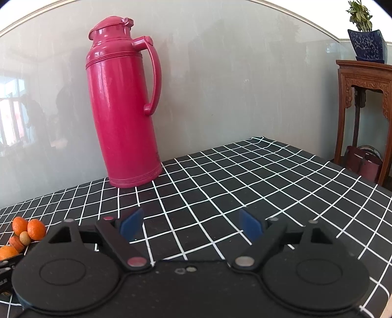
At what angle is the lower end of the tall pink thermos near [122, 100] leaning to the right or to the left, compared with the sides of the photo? 6° to the right.
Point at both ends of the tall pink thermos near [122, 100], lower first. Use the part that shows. [137, 186] and [118, 15]
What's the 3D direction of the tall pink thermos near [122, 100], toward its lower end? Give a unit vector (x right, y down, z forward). x=0.08, y=0.95, z=0.31
